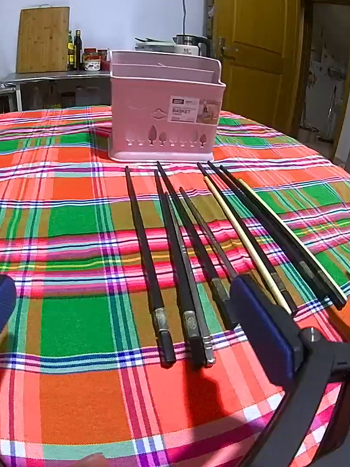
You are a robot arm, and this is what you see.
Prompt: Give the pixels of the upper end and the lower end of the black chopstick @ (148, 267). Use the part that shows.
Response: (125, 166) and (169, 366)

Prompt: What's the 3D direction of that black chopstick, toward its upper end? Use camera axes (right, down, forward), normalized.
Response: [-0.24, -0.63, 0.74]

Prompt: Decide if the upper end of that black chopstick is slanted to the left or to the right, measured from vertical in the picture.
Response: to the left

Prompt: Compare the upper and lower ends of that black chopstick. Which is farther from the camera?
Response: the upper end

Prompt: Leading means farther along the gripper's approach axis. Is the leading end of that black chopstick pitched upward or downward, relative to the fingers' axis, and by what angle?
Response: 17 degrees upward

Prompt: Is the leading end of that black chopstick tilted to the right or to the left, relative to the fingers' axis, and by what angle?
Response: 4 degrees to the left

